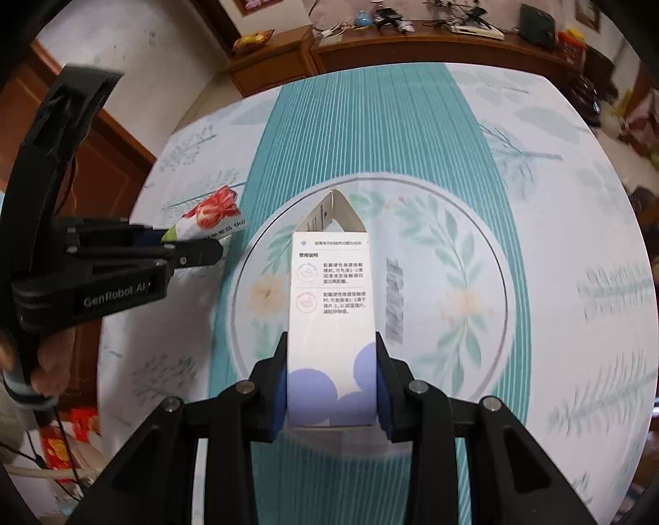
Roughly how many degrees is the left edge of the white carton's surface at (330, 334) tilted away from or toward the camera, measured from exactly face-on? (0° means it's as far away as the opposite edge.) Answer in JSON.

{"direction": "toward", "degrees": 1}

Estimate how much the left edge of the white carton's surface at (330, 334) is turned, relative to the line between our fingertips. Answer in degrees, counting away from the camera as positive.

-1

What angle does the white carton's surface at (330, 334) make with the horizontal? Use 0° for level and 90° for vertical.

17°

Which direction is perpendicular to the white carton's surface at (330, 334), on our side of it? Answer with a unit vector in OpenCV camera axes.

(0.02, -0.35, -0.94)

